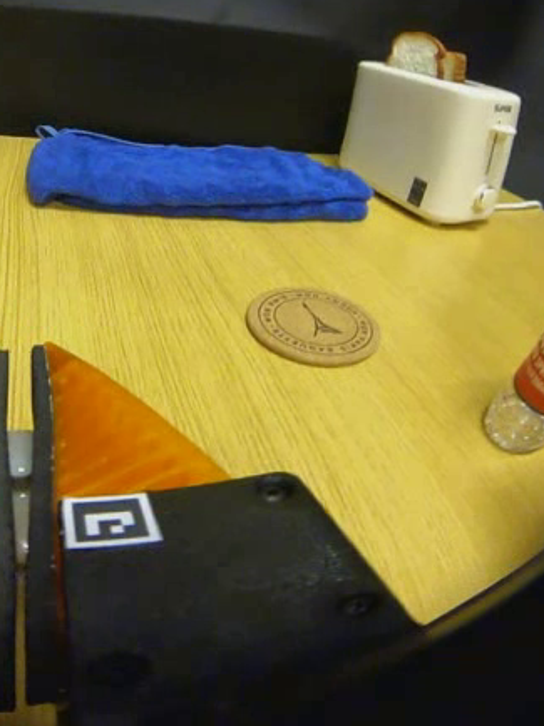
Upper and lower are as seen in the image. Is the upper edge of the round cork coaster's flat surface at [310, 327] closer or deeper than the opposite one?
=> deeper
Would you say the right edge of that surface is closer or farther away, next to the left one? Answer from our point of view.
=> farther away
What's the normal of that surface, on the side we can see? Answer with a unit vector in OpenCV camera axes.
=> (0.21, -0.76, -0.61)
